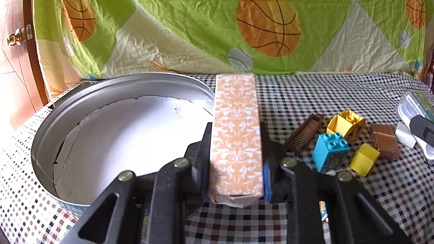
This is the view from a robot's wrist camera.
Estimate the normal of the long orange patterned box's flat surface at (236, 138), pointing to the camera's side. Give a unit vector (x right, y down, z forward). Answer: (-0.15, -0.50, -0.85)
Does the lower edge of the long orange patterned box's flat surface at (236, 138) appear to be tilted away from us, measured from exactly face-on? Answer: No
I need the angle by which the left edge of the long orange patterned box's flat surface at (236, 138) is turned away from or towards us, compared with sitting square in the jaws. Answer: Away from us by 5°
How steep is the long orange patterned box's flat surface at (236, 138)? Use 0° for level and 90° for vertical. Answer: 23°
